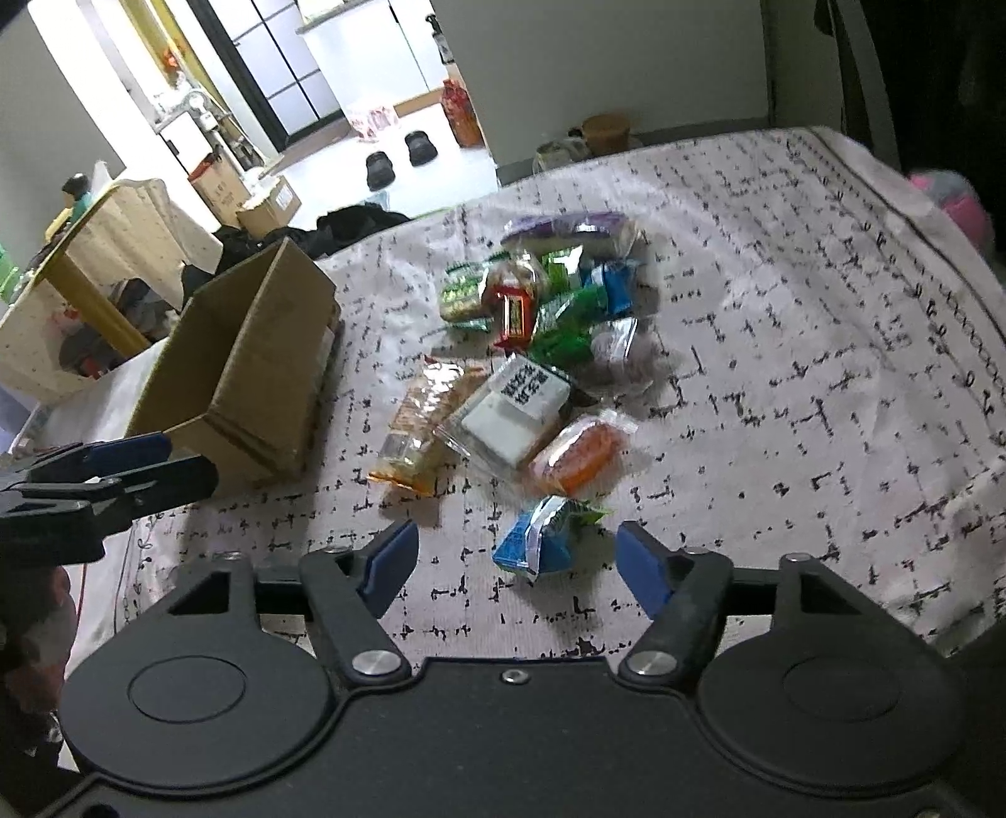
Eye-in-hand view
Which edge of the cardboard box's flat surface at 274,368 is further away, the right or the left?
The right edge.
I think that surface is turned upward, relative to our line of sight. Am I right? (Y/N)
Y
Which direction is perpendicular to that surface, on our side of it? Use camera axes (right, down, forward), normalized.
[0.89, -0.29, -0.35]
